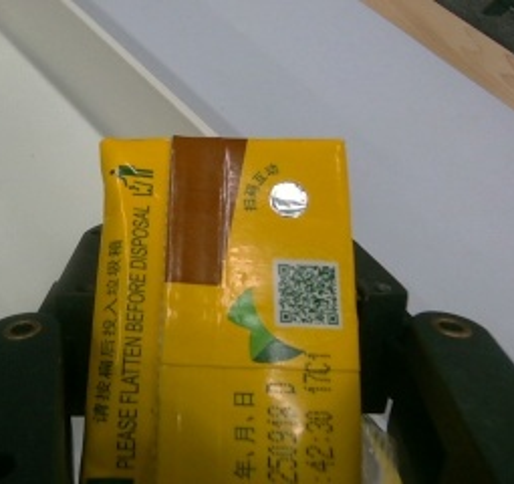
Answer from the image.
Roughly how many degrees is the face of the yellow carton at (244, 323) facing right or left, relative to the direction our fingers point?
2 degrees left.

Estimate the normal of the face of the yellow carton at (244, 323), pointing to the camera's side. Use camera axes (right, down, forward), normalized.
x=0.14, y=-0.26, z=-0.96

